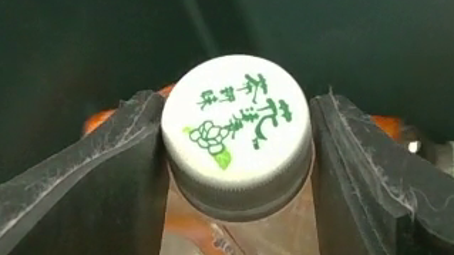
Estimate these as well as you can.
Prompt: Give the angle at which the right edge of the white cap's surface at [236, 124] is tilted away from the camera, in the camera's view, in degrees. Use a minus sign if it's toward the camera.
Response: -8

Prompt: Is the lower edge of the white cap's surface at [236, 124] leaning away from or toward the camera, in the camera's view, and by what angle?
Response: 23 deg toward

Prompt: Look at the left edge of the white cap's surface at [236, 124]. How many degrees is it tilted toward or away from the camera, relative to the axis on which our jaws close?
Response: 6 deg away

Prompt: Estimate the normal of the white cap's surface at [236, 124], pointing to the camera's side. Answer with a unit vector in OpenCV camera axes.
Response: (-0.14, -0.38, -0.91)

